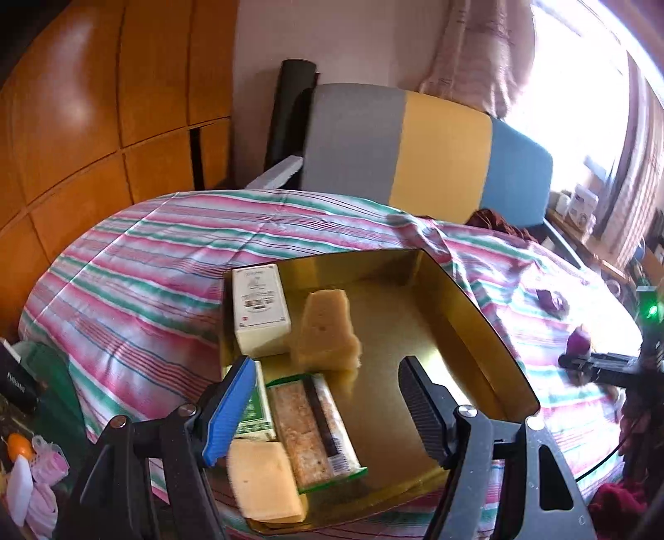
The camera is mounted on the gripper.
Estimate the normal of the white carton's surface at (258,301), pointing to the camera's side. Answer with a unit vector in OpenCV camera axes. [0.09, -0.79, -0.61]
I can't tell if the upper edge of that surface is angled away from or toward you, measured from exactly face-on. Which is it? Away.
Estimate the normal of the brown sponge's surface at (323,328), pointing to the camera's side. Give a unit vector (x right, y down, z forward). [-0.05, -0.71, -0.70]
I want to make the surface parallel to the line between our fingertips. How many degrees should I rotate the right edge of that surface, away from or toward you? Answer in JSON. {"turn": "away", "degrees": 5}
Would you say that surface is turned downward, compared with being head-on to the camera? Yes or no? No.
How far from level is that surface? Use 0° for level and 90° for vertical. 10 deg.
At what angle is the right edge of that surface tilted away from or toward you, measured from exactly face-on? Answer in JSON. {"direction": "toward", "degrees": 5}
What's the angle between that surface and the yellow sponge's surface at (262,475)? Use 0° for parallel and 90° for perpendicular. 21 deg.
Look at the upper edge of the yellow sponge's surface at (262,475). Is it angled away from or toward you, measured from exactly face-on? Away.
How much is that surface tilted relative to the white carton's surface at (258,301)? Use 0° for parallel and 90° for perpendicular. 10 deg.
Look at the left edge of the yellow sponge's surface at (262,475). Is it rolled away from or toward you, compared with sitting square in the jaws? Toward.
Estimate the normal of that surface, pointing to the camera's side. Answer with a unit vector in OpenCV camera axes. [0.22, -0.83, -0.50]
